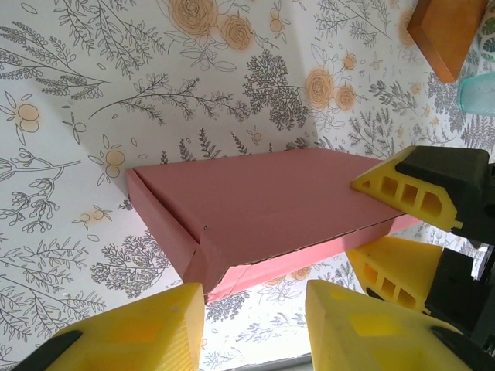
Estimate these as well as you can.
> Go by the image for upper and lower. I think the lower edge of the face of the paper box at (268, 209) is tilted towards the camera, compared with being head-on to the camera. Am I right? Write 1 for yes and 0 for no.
1
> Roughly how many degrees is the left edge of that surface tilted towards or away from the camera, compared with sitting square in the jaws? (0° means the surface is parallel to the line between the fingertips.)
Towards by 3°
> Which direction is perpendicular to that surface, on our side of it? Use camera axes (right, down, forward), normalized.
x=0.04, y=-0.94, z=-0.34
